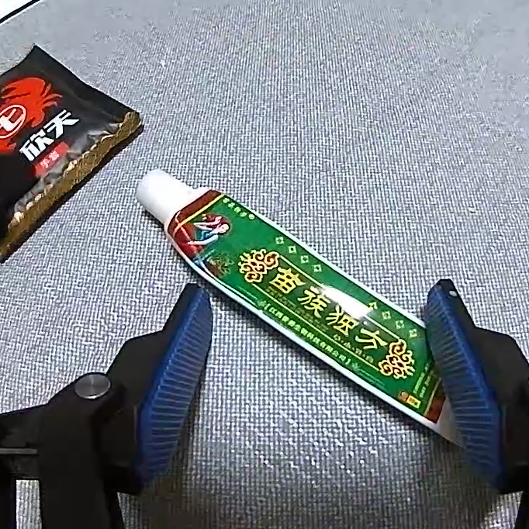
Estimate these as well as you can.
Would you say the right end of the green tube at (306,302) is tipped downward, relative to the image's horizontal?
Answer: Yes
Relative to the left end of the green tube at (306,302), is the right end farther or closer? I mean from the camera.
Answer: Closer
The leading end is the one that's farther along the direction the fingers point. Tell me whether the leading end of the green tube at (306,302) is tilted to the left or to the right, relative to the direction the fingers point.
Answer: To the left
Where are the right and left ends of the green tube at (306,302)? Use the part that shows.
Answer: (473,419) and (146,173)
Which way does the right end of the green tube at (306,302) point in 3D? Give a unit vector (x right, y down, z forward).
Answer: [0.76, 0.59, -0.29]
